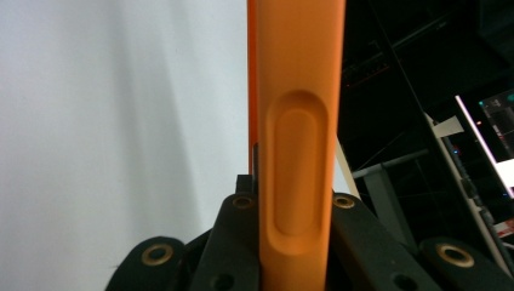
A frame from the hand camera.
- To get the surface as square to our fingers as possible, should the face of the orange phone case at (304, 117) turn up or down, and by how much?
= Turn it up by 1 degree
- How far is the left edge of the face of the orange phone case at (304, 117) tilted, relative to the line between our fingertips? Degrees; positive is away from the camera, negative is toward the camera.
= 3
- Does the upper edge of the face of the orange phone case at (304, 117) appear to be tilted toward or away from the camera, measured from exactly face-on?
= Toward
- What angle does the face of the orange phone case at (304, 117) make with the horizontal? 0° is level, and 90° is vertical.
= 67 degrees
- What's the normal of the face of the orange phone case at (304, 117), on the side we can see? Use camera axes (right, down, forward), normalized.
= [-0.04, 0.32, -0.94]
